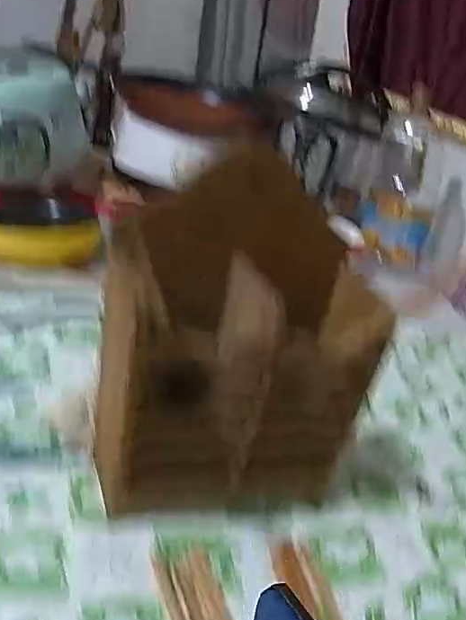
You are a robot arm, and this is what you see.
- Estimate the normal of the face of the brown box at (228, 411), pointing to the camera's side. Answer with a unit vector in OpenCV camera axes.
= [0.37, 0.46, -0.81]
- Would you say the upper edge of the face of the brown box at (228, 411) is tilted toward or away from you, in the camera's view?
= Toward me
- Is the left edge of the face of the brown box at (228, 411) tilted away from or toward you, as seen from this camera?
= Toward me
